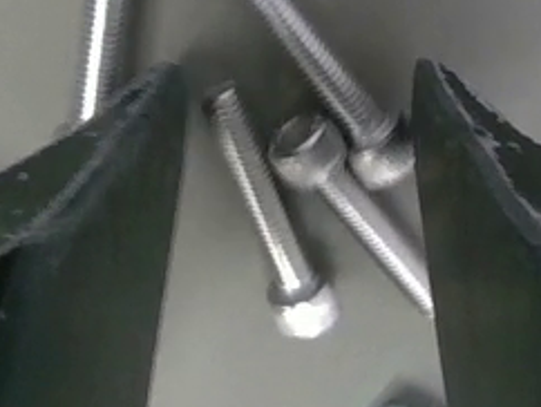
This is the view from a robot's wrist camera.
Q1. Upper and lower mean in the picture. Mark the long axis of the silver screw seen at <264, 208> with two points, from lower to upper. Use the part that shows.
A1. <316, 337> and <215, 87>

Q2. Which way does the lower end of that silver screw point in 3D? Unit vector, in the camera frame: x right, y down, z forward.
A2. x=0.34, y=0.82, z=0.46

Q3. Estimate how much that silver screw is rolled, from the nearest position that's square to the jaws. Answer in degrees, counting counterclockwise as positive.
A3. 23

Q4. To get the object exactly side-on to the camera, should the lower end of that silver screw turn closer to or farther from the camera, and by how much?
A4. turn it closer to the camera by 28 deg

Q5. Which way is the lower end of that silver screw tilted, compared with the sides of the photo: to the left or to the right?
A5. right

